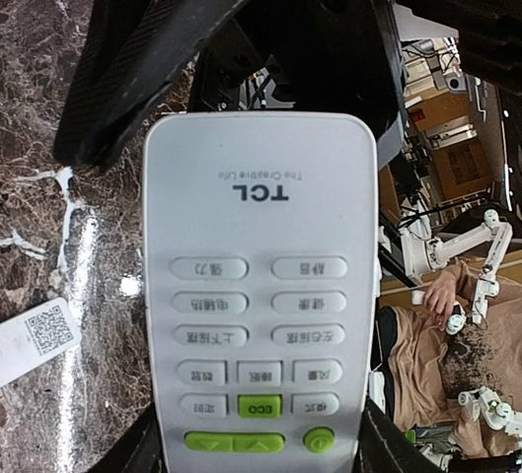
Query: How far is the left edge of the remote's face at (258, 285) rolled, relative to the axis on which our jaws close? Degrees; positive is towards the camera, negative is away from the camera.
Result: 2
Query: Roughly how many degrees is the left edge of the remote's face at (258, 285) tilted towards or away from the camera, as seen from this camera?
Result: towards by 3 deg
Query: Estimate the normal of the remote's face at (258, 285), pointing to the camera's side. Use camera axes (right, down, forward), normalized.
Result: x=0.05, y=0.04, z=-1.00
